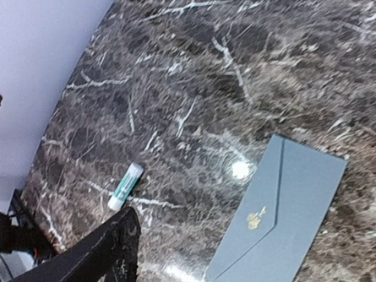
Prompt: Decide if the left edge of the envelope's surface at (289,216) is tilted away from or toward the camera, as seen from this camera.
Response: Away

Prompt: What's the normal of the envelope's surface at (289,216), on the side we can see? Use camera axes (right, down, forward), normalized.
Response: [-0.56, -0.29, -0.77]

